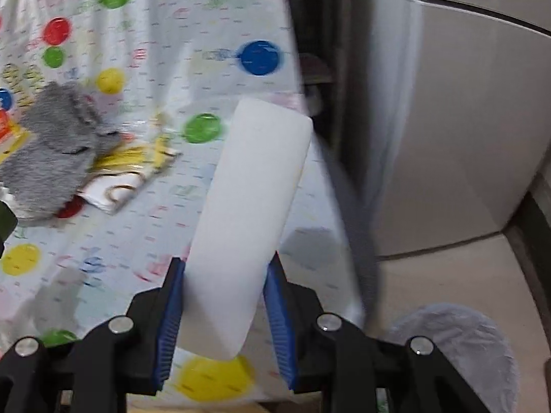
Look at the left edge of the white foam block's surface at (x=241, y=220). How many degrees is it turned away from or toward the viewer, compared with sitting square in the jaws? Away from the viewer by 7°
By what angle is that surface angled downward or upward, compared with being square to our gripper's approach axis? Upward by 16°
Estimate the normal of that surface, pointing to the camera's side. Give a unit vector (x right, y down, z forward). (0.05, 0.02, -1.00)
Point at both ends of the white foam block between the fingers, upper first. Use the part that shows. (x=278, y=105) and (x=202, y=355)
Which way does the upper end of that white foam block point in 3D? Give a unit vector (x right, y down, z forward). (0.28, -0.96, -0.01)
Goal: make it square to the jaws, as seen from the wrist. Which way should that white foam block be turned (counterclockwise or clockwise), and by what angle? Turn it counterclockwise by 17°
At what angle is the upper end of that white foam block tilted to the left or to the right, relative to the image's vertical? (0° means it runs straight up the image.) To the right by 17°
